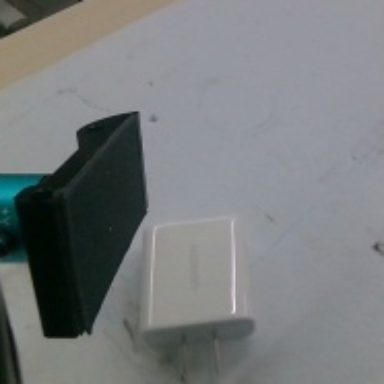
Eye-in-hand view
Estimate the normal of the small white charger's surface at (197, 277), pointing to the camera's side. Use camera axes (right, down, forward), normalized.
x=-0.11, y=-0.54, z=-0.84
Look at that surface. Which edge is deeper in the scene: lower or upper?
upper
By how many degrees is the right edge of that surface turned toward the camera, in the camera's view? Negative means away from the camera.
6
